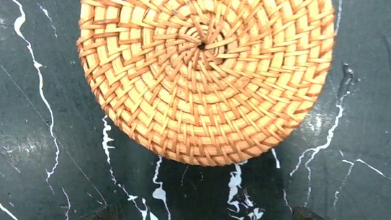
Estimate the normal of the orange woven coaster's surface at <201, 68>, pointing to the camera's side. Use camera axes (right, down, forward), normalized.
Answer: [-0.10, 0.20, -0.97]
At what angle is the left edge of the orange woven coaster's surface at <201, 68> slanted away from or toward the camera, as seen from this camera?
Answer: 4 degrees away
